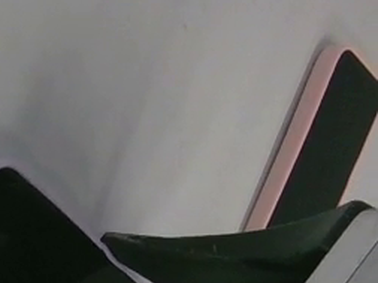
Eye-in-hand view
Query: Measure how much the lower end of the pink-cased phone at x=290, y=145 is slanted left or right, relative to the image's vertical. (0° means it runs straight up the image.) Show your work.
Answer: Ends: lower x=253, y=232; upper x=334, y=45
Result: 23° left.
